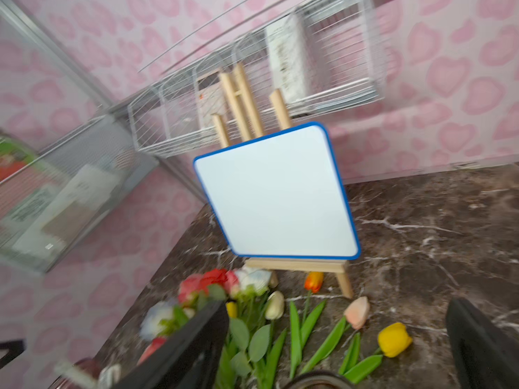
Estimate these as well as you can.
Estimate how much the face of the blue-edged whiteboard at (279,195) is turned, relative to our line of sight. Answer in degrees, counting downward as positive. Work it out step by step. Normal (right, down, forward): [-0.52, 0.41, -0.75]
Result: 28
